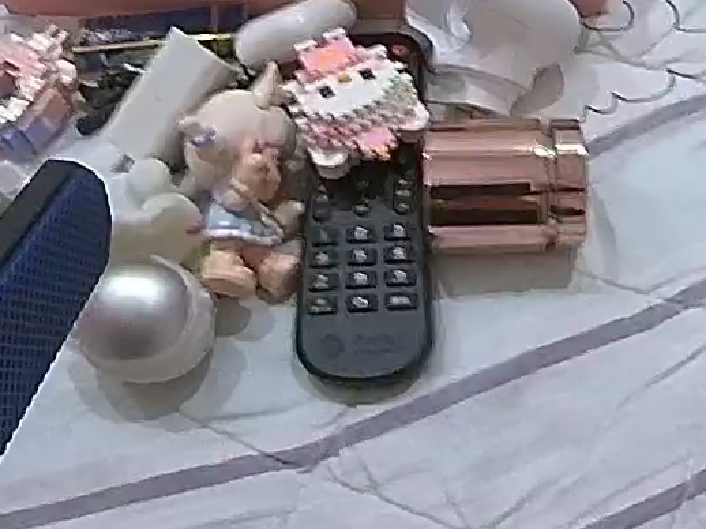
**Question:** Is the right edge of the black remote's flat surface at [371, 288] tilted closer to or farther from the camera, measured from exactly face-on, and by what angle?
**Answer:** 8 deg closer.

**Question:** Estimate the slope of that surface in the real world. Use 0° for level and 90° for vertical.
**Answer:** 1 deg.

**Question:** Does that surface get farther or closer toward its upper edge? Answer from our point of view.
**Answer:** Farther.

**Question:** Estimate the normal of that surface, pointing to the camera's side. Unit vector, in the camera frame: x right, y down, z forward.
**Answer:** [-0.14, -0.45, -0.88]

